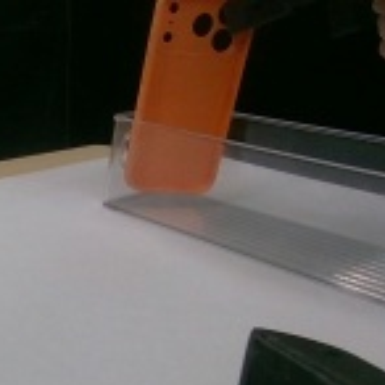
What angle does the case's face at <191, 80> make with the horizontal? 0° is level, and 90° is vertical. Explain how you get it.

Normal (right, down, forward): (0.13, 0.16, -0.98)
Up: (0.20, -0.94, -0.29)
Result: 81°

